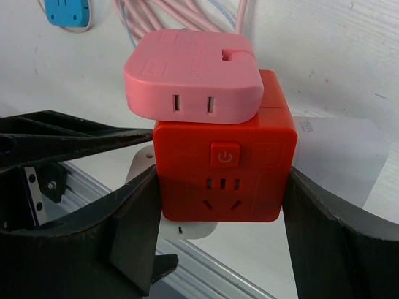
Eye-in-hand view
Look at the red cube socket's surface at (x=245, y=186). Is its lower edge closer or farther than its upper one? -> farther
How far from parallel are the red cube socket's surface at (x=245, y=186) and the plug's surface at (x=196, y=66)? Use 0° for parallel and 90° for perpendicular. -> 84 deg
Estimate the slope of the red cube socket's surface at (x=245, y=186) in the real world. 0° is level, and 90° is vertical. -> 30 deg
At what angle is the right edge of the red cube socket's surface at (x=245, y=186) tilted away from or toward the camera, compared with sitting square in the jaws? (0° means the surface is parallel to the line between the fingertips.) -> 1 deg away
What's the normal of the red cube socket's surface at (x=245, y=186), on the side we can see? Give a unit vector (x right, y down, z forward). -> x=-0.05, y=0.60, z=-0.80
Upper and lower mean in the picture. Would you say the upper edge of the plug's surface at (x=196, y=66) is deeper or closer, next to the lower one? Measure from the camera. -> deeper
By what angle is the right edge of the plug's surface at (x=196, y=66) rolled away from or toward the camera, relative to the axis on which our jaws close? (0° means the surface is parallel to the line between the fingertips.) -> 5 deg away
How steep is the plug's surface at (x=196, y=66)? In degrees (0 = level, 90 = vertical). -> 70 deg
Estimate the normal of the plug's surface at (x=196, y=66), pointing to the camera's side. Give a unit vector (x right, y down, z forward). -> x=0.02, y=-0.73, z=-0.68
